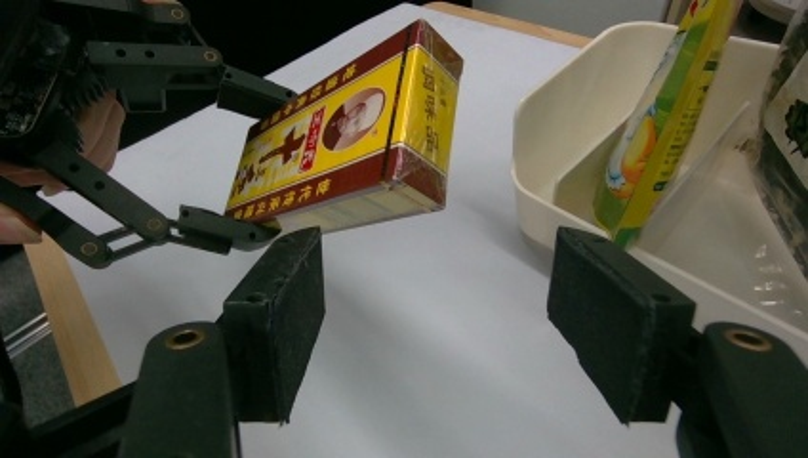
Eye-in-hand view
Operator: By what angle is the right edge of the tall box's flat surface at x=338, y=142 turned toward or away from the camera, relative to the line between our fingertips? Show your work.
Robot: Normal (right, down, forward): x=-0.68, y=-0.32, z=-0.66
Line between the fingertips: x=1.00, y=0.01, z=0.01
Result: Toward by 43°.
